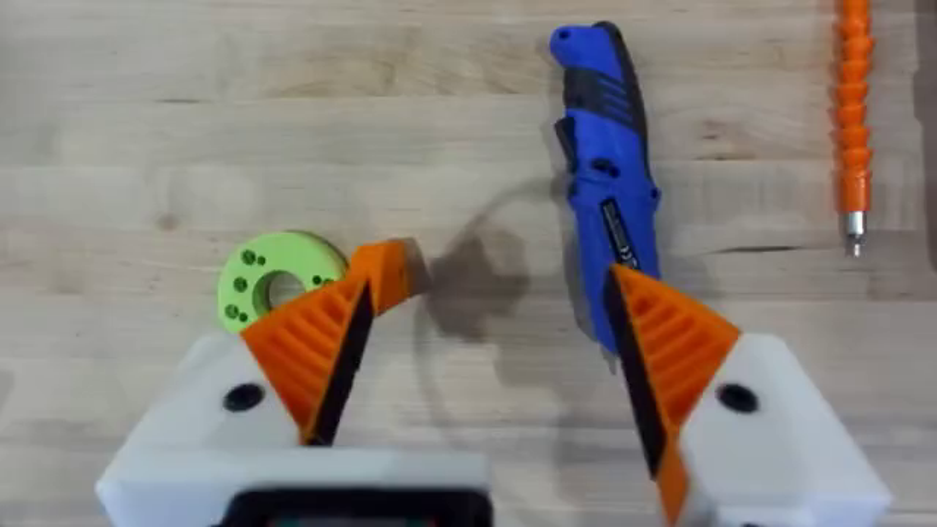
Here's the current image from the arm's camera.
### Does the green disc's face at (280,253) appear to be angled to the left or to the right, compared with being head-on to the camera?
to the left

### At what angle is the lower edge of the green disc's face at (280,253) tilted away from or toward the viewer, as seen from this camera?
3° away from the viewer

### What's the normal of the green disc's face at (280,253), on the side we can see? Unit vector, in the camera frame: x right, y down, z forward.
[-0.09, 0.06, -0.99]

